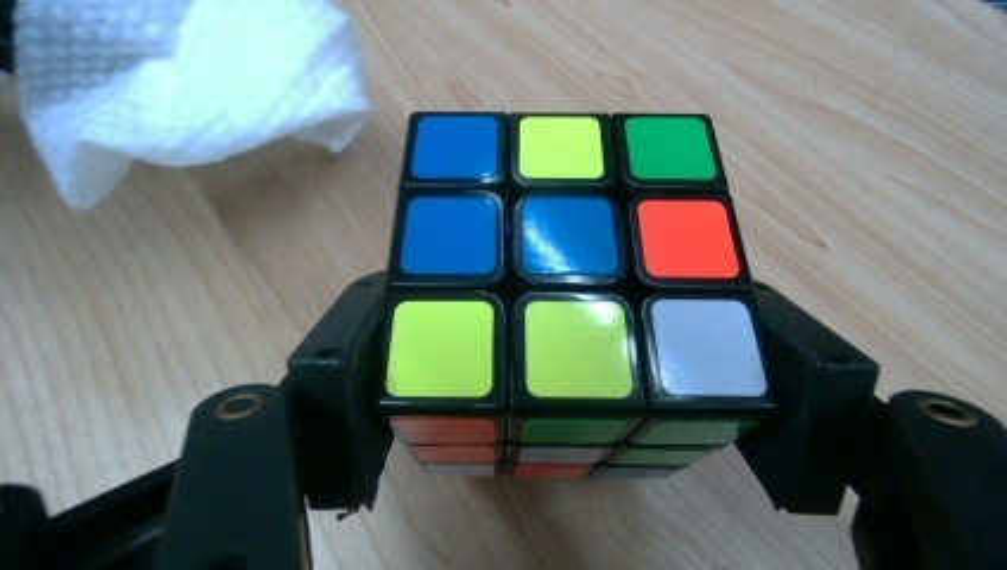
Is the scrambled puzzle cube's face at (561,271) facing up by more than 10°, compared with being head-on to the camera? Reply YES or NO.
YES
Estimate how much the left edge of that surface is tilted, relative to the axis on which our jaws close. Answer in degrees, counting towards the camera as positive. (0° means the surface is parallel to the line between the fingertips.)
-1
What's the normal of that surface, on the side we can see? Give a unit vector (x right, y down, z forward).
[-0.01, -0.51, -0.86]
